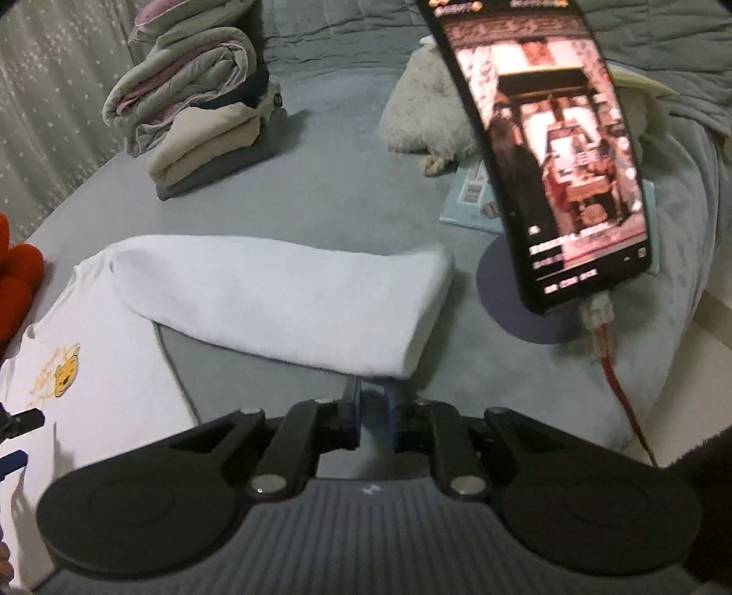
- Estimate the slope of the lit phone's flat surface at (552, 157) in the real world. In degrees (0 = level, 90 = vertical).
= 59°
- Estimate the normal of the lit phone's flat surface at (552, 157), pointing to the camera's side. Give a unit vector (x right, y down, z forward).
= [-0.03, 0.31, -0.95]
